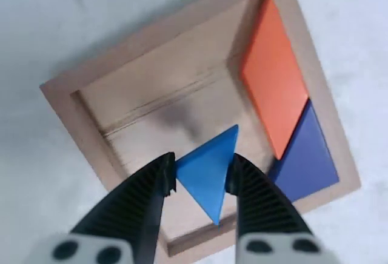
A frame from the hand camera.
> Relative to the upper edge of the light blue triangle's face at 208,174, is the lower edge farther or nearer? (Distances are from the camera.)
Farther
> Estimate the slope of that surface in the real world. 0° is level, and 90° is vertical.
6 deg
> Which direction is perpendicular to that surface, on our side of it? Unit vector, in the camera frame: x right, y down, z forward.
x=-0.03, y=0.26, z=-0.96
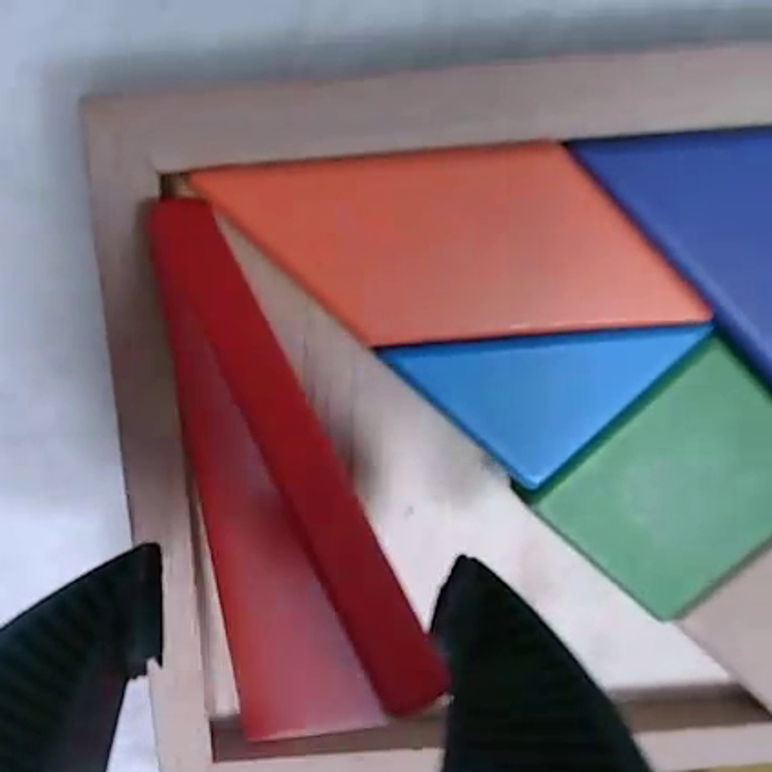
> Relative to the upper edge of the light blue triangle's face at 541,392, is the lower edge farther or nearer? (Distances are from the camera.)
Farther
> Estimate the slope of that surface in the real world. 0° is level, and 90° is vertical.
2 deg
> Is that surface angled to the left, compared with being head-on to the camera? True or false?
False
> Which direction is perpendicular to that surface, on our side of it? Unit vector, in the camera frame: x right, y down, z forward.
x=0.24, y=0.29, z=-0.93
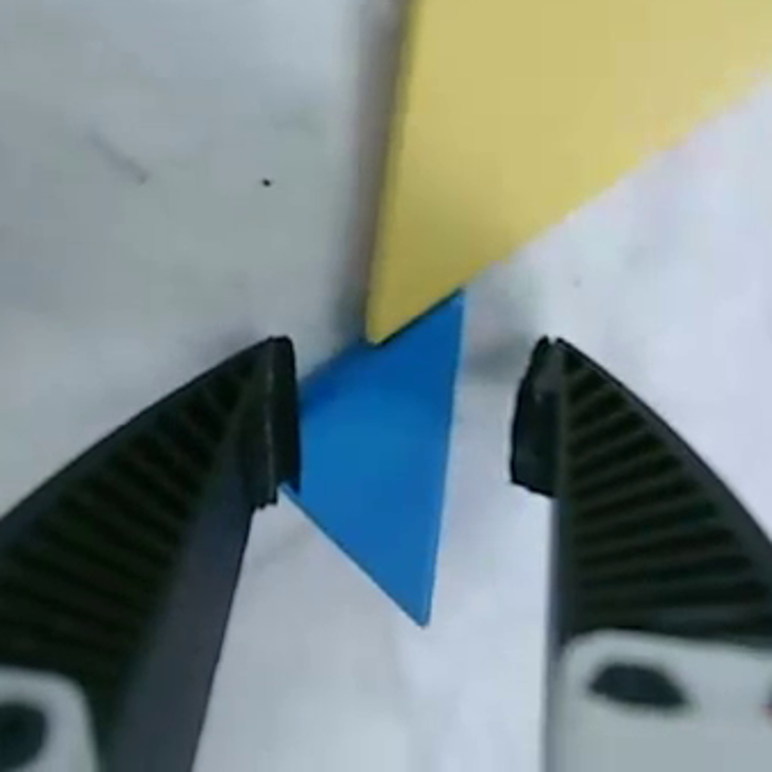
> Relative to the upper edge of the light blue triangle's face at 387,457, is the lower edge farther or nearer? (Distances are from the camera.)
Farther
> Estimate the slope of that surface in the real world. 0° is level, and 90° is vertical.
3 deg
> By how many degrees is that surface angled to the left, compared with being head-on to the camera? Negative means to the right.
4
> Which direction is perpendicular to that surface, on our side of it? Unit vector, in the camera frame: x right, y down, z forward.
x=-0.06, y=0.50, z=-0.86
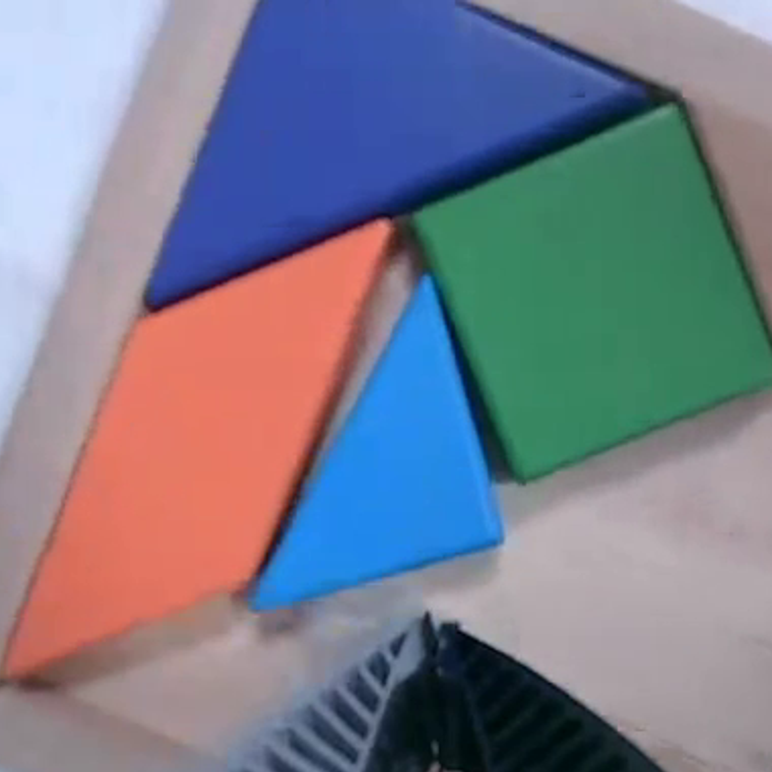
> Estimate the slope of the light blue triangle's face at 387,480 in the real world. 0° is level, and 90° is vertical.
3 deg
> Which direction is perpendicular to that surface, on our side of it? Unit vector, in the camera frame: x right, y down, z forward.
x=-0.19, y=-0.07, z=-0.98
